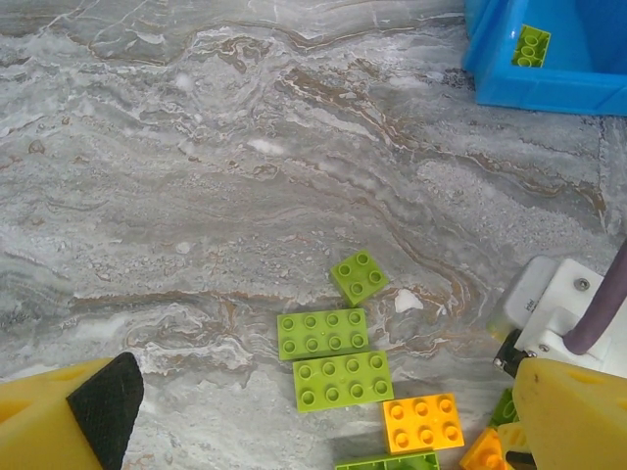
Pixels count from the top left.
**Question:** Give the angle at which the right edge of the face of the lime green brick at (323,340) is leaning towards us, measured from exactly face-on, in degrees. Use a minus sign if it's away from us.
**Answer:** -4

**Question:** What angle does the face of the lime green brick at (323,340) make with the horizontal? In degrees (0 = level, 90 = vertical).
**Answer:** 2 deg.

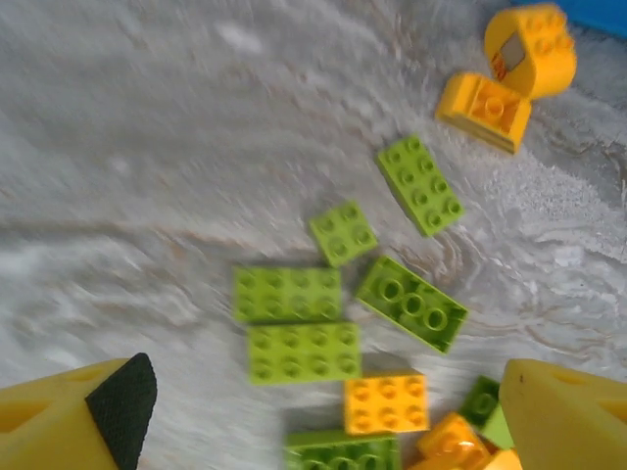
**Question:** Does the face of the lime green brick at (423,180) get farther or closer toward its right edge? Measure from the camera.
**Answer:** Farther.

